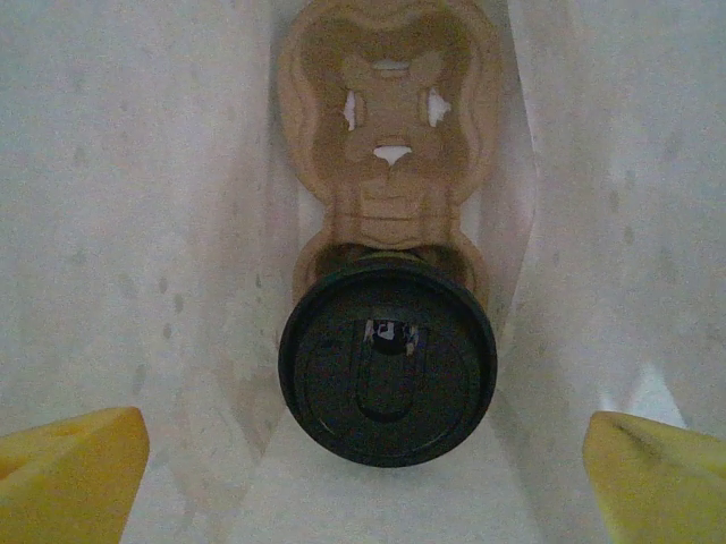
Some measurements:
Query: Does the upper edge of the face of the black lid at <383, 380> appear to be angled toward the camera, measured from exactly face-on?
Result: yep
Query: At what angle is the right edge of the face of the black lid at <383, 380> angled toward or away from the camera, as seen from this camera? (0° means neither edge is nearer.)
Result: toward by 4°
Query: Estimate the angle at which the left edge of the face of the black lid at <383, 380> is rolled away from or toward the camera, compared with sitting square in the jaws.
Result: away by 5°
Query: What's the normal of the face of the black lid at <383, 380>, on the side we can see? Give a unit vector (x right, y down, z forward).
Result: (-0.10, 0.22, -0.97)
